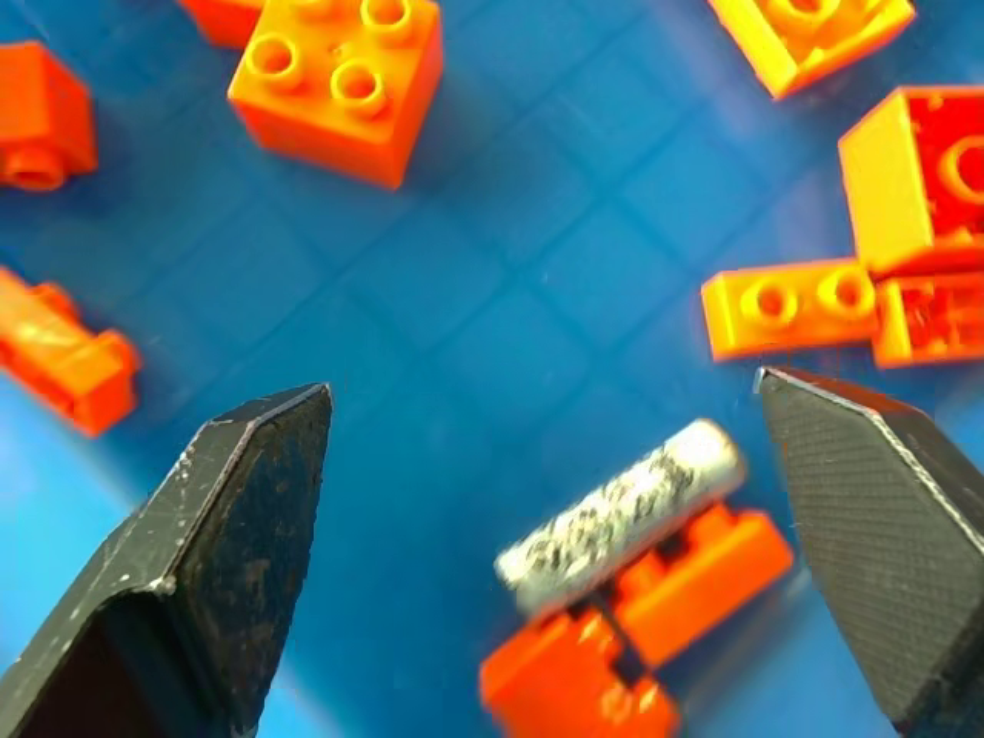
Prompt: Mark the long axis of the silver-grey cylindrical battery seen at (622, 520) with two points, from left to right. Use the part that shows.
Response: (512, 597) and (732, 440)

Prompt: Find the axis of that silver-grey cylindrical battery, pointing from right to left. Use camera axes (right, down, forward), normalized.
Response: x=-0.83, y=0.54, z=-0.14

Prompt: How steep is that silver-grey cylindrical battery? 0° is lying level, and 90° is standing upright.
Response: 1°

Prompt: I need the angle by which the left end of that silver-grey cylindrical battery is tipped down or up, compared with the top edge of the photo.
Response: 36° down

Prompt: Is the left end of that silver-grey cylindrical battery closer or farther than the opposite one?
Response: closer

